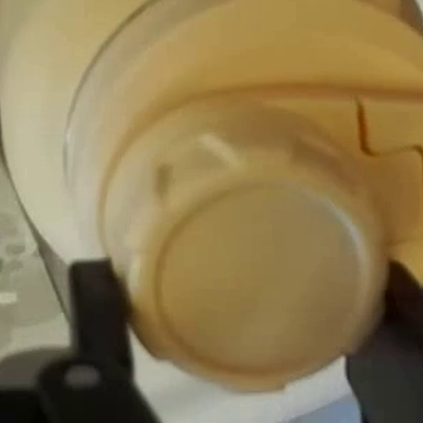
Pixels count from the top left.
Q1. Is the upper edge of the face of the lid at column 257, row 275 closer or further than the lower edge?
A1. closer

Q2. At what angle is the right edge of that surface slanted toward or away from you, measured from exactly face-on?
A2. away from me by 15°

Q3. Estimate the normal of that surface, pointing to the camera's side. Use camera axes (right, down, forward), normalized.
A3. (0.20, 0.34, -0.92)

